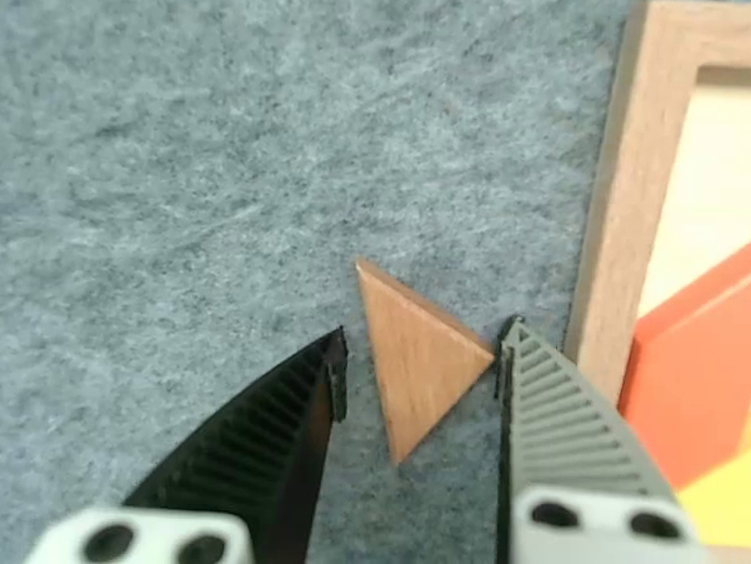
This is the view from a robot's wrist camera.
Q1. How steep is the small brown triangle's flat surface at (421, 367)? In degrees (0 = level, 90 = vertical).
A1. 6°

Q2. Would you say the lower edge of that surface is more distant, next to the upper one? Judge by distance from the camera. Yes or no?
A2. yes

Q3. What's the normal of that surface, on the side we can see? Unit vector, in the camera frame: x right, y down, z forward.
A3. x=-0.13, y=0.40, z=-0.91

